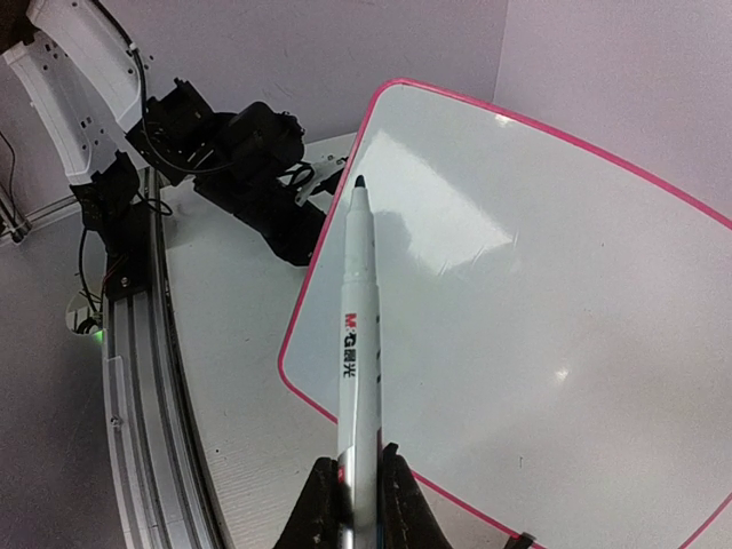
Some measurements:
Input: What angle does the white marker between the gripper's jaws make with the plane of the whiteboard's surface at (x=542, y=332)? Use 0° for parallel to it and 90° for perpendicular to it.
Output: 27 degrees
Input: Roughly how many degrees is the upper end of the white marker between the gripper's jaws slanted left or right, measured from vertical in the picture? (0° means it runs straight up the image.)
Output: 1 degree right
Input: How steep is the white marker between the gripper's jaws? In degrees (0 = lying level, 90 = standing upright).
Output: 18 degrees
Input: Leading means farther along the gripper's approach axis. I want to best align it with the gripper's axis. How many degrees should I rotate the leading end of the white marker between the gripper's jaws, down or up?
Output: Turn it 40 degrees down
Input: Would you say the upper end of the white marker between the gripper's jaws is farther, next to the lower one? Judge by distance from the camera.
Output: Yes
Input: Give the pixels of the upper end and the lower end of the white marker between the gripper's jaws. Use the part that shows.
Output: (x=361, y=175) and (x=357, y=548)
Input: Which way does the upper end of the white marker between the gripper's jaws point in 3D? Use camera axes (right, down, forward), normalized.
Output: (0.00, -0.92, 0.39)
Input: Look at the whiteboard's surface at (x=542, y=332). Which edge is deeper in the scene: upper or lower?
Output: The lower edge
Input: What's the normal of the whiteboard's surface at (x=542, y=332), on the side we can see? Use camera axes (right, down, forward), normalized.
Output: (-0.48, 0.11, -0.87)
